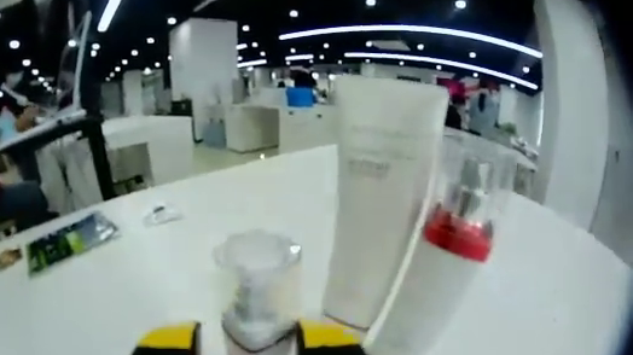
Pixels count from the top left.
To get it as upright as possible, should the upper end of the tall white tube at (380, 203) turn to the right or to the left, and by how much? 0 degrees
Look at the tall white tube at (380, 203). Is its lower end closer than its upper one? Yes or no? no
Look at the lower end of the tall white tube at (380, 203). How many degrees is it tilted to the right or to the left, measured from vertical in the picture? to the left by 11 degrees
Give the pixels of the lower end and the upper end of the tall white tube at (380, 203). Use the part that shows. (346, 324) and (392, 79)
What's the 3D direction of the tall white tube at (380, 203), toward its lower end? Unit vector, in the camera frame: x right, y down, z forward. [-0.08, 0.95, 0.29]
